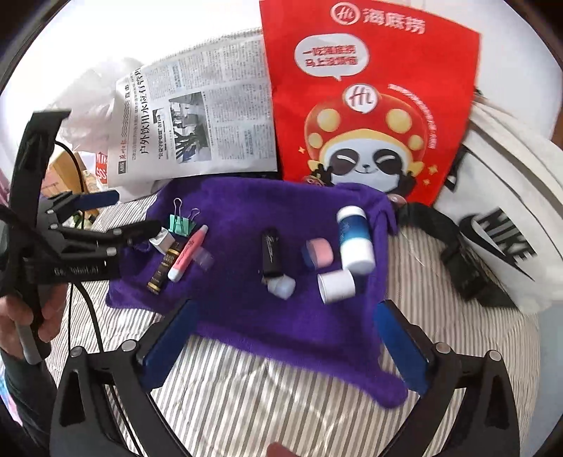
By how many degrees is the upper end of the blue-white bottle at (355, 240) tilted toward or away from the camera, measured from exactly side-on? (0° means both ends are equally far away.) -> 33 degrees away from the camera
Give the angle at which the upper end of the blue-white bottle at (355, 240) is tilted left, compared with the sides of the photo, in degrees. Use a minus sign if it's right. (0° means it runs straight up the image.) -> 9
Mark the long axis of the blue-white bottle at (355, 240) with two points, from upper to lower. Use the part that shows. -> (349, 206) and (360, 275)
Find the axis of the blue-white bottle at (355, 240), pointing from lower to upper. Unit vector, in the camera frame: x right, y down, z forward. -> [0.06, -0.80, 0.60]
